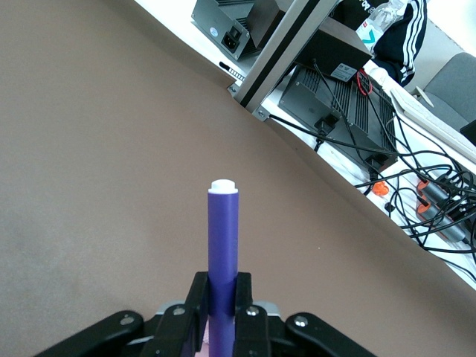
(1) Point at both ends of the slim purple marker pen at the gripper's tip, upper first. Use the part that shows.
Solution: (224, 179) and (221, 356)
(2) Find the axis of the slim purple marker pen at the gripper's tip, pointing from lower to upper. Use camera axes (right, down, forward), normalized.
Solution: (0.02, -0.99, -0.14)
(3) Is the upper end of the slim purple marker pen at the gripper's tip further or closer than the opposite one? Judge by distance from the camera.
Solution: closer
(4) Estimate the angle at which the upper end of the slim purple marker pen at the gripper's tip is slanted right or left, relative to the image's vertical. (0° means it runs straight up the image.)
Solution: 1 degree right
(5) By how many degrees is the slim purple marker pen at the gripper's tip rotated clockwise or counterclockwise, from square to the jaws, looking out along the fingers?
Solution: 2 degrees clockwise
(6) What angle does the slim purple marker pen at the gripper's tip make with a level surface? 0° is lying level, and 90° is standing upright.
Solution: 39 degrees
